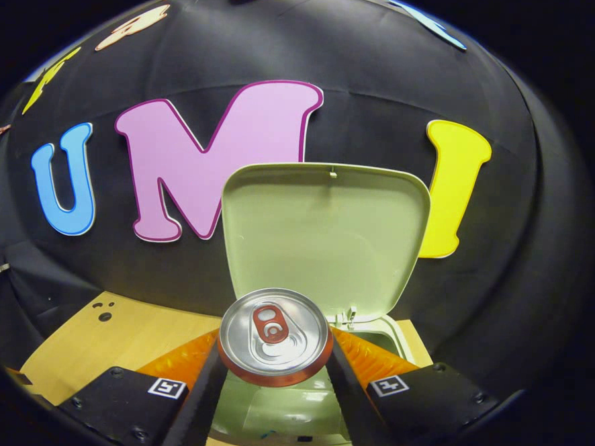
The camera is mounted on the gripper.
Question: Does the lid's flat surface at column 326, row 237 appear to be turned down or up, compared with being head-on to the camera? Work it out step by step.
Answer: Normal (right, down, forward): [-0.04, 0.35, -0.94]
Result: down

